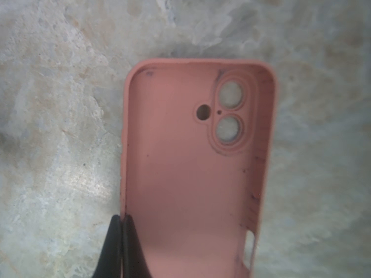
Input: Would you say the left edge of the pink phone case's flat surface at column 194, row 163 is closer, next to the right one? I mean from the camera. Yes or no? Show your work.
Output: Normal (right, down, forward): [0.30, 0.20, -0.93]
Result: yes
